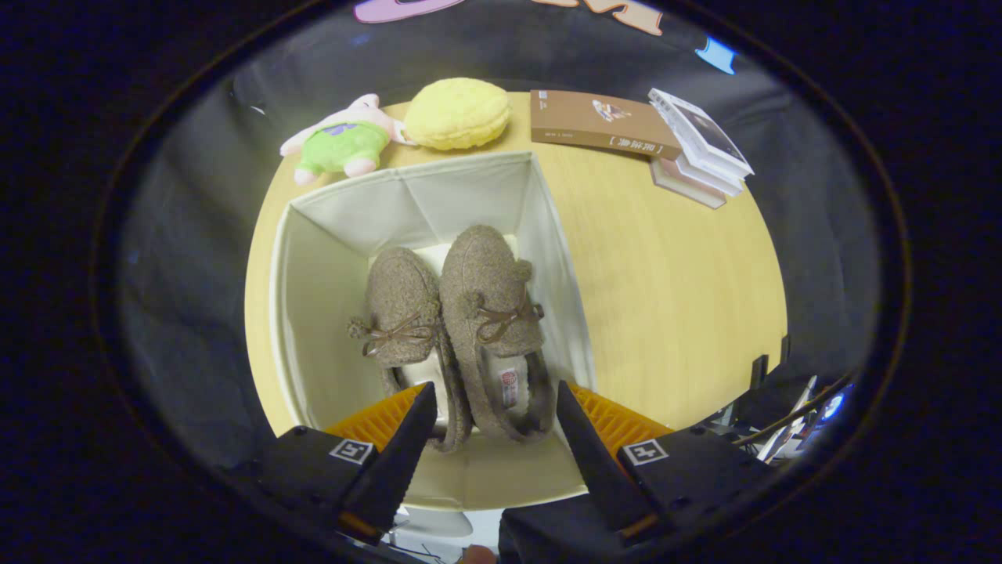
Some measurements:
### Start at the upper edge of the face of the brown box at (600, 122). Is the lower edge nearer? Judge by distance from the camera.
Yes.

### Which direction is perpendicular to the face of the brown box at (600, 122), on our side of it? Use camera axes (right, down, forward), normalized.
x=-0.12, y=-0.21, z=-0.97

